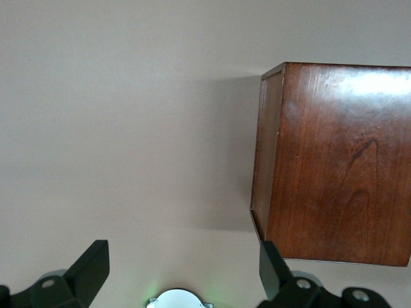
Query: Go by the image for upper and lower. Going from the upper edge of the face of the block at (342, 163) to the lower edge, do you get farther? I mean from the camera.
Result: yes
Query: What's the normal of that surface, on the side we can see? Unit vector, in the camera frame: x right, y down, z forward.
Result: x=-0.04, y=0.19, z=-0.98
